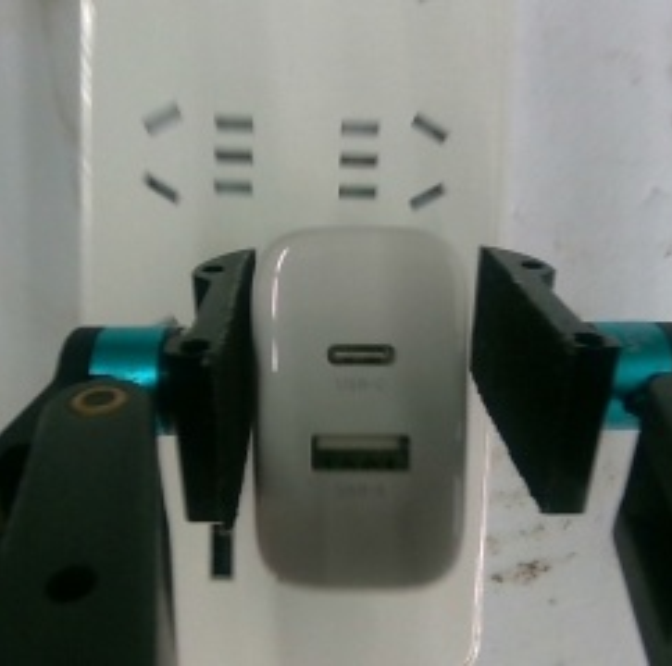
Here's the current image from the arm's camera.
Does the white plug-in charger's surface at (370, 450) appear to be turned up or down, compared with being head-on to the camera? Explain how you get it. Normal (right, down, forward): (-0.05, 0.12, -0.99)
Result: down
